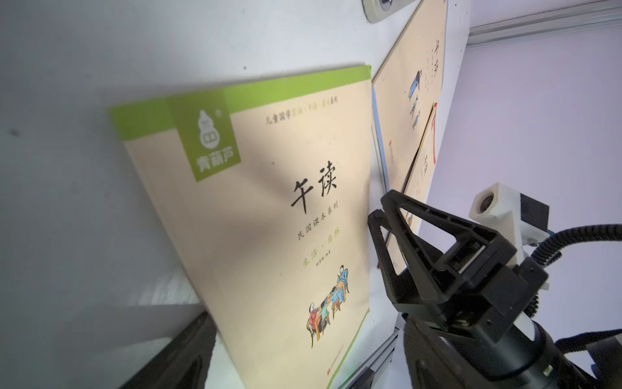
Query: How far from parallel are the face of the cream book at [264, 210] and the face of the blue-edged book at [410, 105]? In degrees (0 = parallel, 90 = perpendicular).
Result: 2°
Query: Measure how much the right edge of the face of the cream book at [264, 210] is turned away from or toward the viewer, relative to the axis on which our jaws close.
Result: 51° away from the viewer
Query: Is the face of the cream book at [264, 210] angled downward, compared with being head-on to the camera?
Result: yes
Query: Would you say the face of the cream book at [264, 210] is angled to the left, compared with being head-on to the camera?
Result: no
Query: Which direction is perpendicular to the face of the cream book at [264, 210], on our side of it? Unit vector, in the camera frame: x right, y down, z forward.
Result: (0.79, 0.20, -0.58)
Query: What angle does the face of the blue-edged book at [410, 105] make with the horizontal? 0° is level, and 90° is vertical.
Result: 2°
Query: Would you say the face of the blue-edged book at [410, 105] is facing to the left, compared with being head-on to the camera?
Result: no
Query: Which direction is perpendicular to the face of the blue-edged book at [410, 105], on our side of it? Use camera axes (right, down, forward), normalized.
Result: (0.80, 0.20, -0.56)
